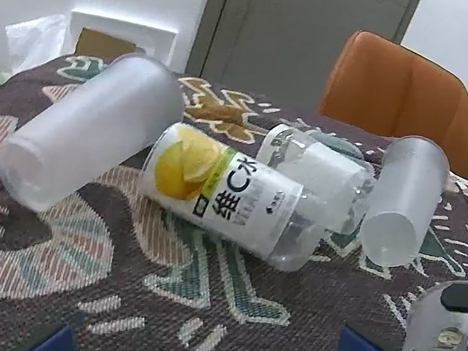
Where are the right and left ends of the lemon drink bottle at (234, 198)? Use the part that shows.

(317, 246) and (150, 151)

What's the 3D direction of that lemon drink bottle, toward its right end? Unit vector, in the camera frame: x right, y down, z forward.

(0.87, 0.49, -0.03)

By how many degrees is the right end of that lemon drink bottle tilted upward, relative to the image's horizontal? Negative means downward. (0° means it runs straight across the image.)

-30

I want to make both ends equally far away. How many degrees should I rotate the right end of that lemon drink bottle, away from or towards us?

0°

